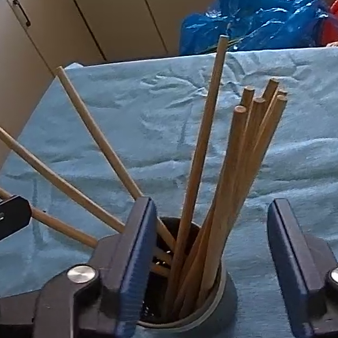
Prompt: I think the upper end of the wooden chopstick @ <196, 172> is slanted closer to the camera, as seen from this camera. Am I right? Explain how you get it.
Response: Ends: upper <225, 35>; lower <167, 308>
Axis, lower to upper (right, down, forward): x=0.16, y=-0.90, z=-0.40
Result: yes

